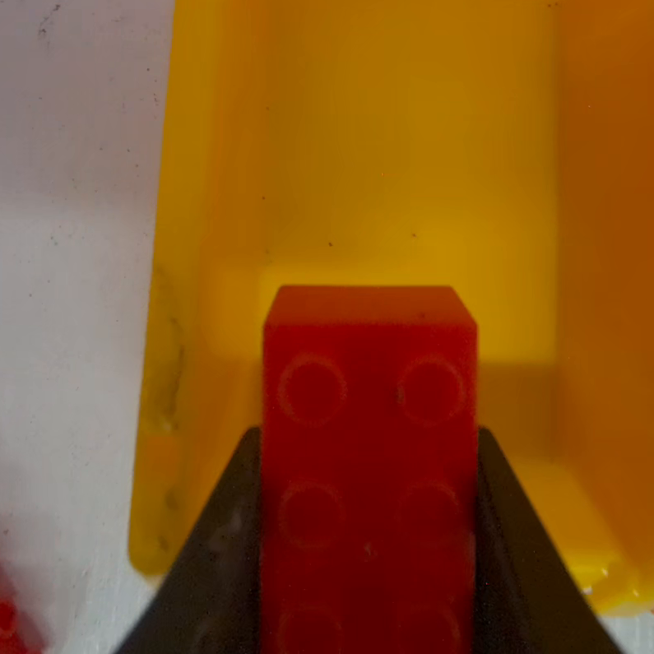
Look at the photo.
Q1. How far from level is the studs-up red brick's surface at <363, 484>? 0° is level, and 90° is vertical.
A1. 2°

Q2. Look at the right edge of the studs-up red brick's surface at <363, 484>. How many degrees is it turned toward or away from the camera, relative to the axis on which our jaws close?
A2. away by 1°

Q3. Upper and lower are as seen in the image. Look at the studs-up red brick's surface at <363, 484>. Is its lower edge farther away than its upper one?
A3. yes

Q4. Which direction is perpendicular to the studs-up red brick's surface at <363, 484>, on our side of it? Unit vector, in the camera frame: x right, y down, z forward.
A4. [-0.03, 0.19, -0.98]

